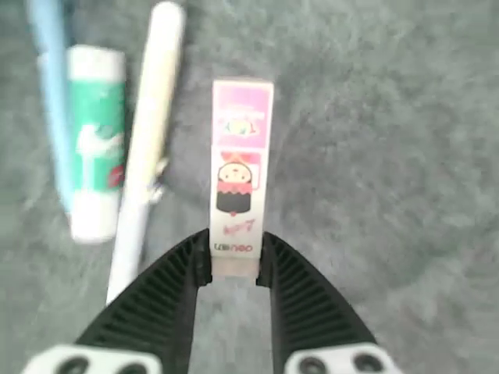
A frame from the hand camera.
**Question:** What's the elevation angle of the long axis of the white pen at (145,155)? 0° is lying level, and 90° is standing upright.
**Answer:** 2 degrees

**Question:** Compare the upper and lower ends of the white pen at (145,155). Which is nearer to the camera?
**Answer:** The upper end

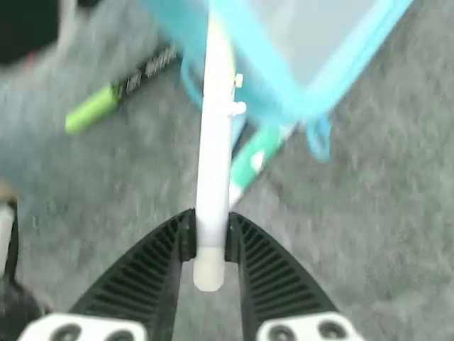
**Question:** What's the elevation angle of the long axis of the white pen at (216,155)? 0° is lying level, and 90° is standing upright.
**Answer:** 3 degrees

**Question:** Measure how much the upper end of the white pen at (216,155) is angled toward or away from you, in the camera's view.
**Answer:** 6 degrees toward me

